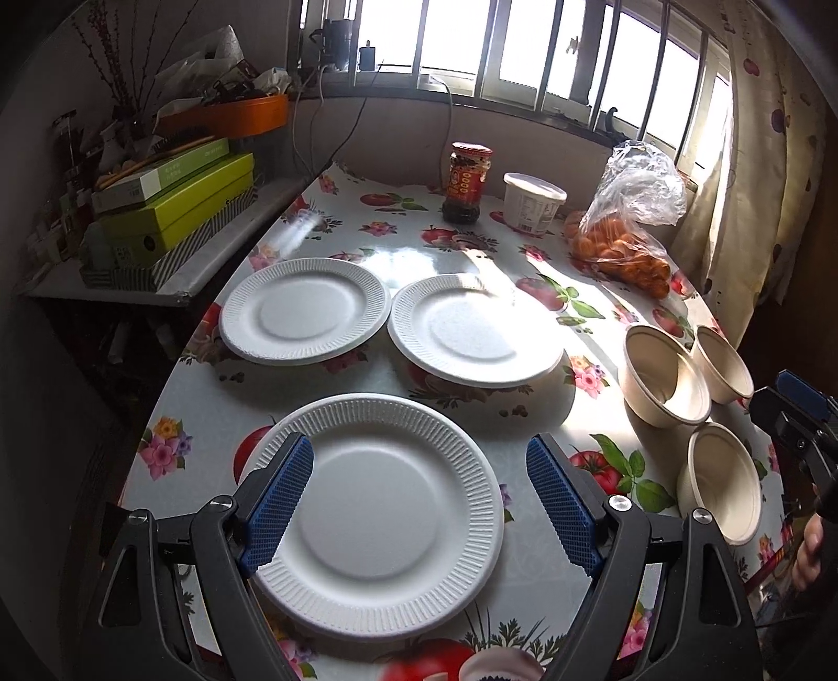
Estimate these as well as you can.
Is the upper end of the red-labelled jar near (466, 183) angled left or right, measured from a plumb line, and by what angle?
0°
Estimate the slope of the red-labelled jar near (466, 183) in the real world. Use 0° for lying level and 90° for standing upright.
90°
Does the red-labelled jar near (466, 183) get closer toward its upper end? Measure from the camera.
yes
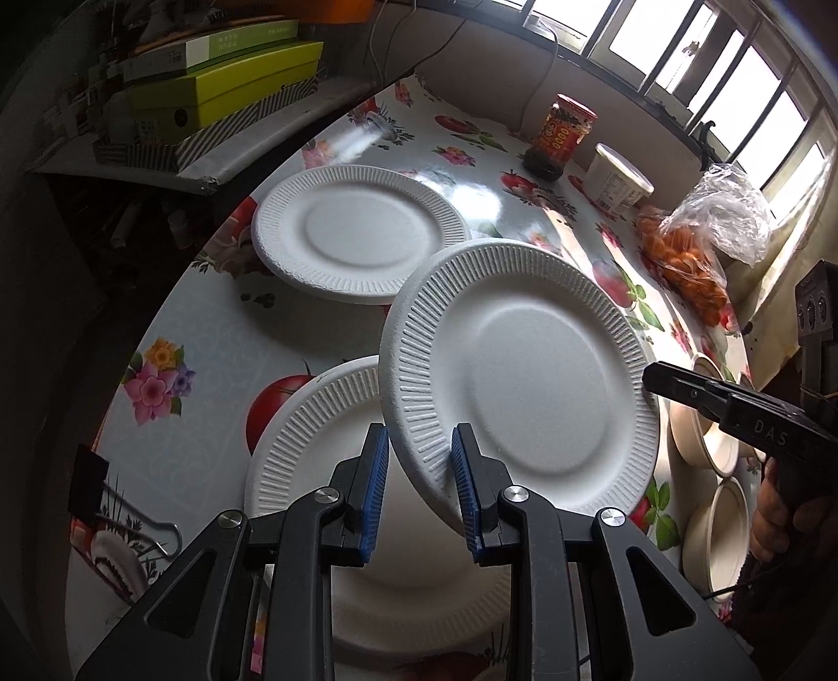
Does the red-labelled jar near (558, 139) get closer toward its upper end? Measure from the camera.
yes
